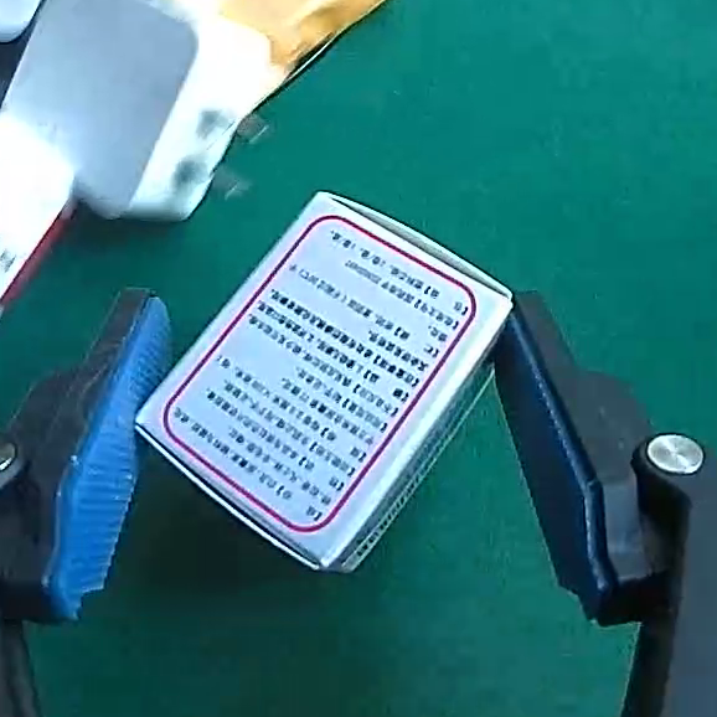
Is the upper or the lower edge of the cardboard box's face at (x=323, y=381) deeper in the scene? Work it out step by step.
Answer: Normal (right, down, forward): (-0.07, -0.30, -0.95)
Result: The upper edge.
